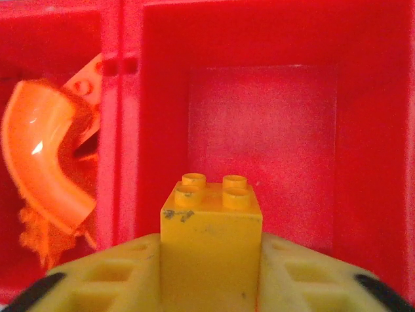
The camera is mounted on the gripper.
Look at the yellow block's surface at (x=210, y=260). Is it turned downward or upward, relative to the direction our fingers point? up
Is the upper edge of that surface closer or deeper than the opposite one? closer
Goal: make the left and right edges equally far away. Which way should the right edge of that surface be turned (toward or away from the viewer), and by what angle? turn it away from the viewer by 2 degrees
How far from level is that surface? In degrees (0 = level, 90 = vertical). 10 degrees
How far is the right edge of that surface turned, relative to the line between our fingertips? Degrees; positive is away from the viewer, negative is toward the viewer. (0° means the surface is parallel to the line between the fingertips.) -2
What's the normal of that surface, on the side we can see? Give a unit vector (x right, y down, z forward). (-0.04, 0.15, -0.99)
